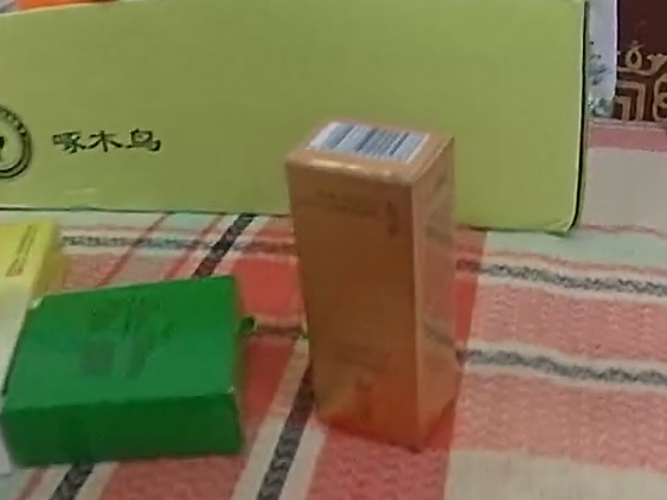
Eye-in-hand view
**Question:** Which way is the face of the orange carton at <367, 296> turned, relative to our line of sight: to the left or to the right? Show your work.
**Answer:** Normal (right, down, forward): x=-0.41, y=0.52, z=-0.75
Result: left

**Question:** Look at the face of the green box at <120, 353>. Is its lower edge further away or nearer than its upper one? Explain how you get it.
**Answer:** Normal (right, down, forward): x=-0.03, y=-0.88, z=-0.48
Result: nearer

